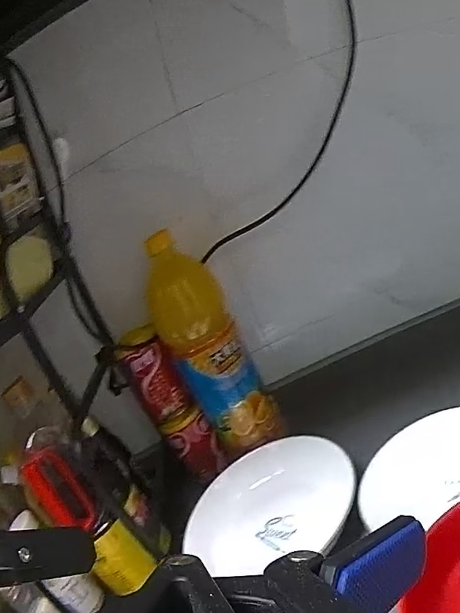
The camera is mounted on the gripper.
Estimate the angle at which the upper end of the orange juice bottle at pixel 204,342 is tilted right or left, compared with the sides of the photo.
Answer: left by 26 degrees
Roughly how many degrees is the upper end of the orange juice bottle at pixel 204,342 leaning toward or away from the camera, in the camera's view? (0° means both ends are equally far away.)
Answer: toward the camera by 13 degrees
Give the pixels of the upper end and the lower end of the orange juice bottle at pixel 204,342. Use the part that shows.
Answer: 157,232 and 261,448
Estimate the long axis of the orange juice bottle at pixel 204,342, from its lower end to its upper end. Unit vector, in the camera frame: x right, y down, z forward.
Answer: [-0.44, -0.88, -0.18]
